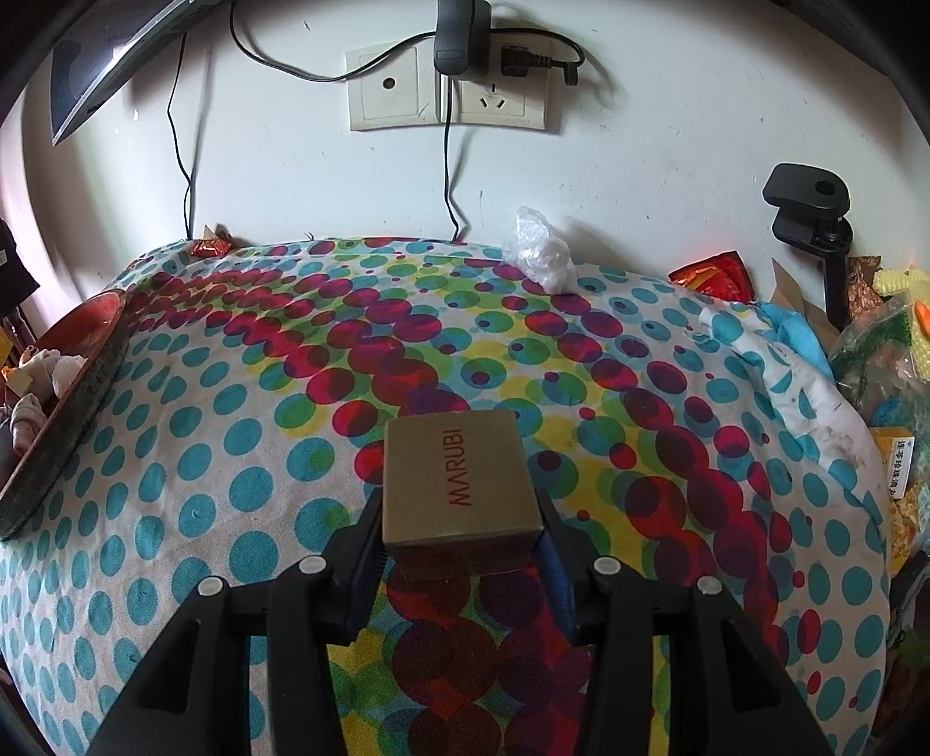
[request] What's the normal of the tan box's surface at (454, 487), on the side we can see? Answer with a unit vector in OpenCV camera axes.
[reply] x=-0.02, y=-0.70, z=-0.71
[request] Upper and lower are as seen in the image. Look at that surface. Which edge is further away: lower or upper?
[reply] Upper
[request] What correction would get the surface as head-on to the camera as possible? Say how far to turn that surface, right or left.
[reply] Turn it right by 3°
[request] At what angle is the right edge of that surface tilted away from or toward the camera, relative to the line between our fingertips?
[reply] Toward by 2°
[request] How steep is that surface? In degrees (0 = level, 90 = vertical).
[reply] 2°
